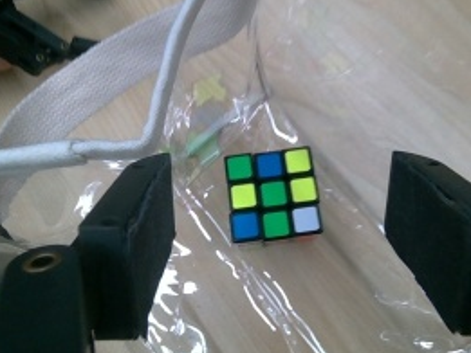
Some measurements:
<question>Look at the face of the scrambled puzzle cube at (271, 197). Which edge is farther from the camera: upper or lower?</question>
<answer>the upper edge</answer>
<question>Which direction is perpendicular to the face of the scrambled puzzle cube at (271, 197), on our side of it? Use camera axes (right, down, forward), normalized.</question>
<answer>(-0.02, -0.26, -0.96)</answer>
